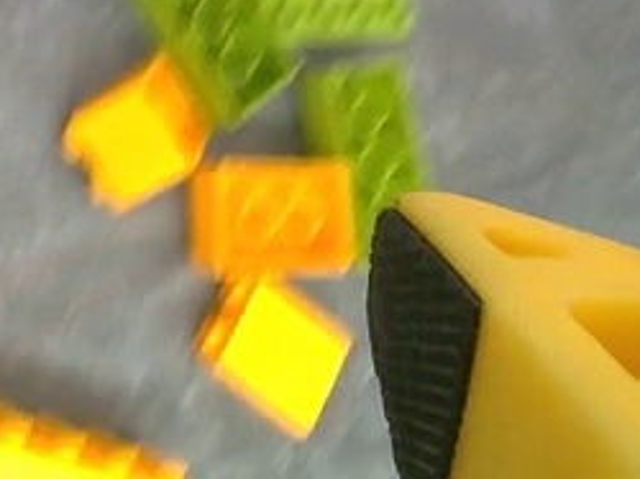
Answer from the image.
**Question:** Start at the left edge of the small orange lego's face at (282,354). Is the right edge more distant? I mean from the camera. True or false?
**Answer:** true

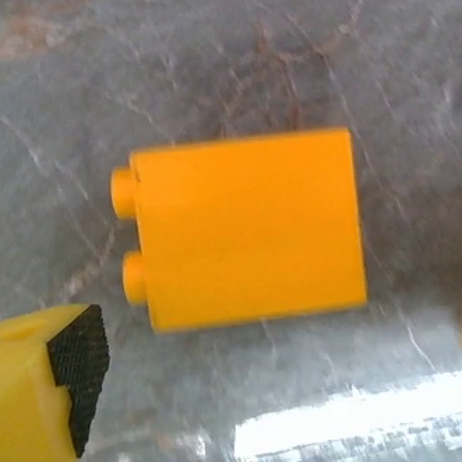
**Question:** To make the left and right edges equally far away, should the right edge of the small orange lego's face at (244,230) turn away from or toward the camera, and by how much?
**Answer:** turn it 2 deg away from the camera

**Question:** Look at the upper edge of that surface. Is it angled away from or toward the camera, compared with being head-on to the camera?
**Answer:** toward

